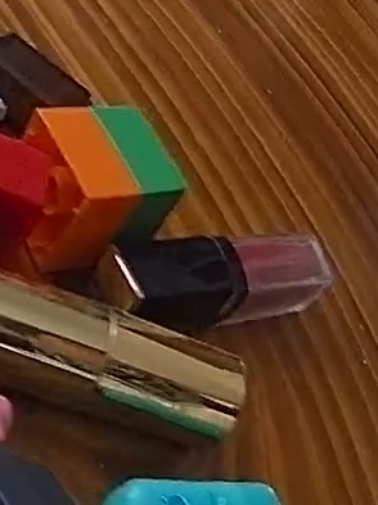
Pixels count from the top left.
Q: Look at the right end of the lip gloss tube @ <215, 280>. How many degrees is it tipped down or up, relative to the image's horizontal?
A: Up by 2 degrees
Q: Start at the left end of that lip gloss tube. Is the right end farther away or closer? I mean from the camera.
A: Farther away
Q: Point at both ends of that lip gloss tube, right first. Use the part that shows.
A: <332, 275> and <96, 284>
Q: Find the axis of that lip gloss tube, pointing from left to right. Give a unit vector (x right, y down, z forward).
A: [0.72, 0.01, 0.70]
